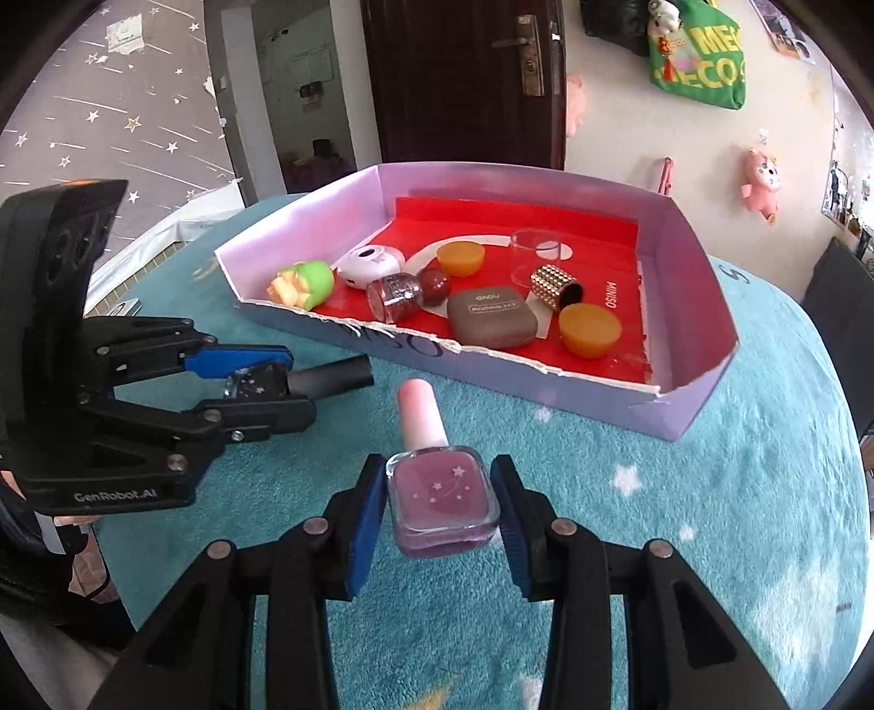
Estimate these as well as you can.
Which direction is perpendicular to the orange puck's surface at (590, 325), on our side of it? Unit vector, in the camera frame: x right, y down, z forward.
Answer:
x=-0.11, y=-0.70, z=-0.71
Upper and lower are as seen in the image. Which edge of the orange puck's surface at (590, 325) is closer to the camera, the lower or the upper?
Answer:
Lower.
